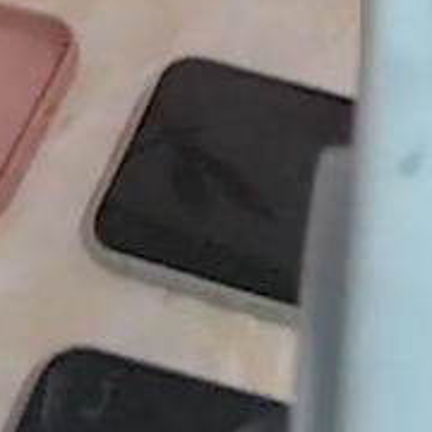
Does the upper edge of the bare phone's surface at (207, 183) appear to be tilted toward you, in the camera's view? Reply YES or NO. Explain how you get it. Normal (right, down, forward): (-0.07, -0.56, -0.82)
Result: NO
